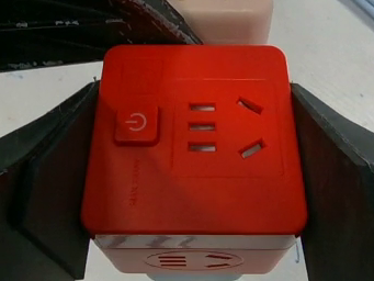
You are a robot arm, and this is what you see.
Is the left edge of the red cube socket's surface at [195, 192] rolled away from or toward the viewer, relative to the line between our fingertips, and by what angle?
1 degree toward

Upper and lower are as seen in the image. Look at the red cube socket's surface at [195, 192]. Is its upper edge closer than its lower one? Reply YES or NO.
NO

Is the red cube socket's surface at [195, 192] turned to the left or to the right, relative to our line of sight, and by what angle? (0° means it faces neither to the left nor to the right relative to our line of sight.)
0 degrees

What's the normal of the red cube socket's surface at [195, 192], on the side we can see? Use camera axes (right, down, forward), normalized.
[-0.01, -0.39, -0.92]

